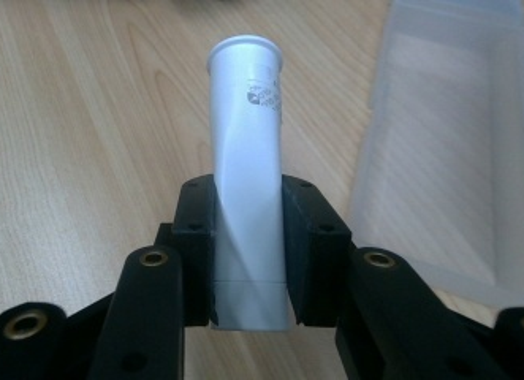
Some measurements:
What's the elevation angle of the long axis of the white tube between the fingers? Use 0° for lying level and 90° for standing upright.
11°
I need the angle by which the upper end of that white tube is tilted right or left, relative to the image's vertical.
1° left
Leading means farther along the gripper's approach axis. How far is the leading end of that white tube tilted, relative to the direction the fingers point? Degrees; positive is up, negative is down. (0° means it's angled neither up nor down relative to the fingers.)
54
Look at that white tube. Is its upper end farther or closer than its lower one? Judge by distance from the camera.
Farther
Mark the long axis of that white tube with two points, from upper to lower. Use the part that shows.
(245, 35) and (252, 329)
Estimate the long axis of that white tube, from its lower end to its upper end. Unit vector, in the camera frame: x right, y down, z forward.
x=-0.03, y=-0.95, z=0.31
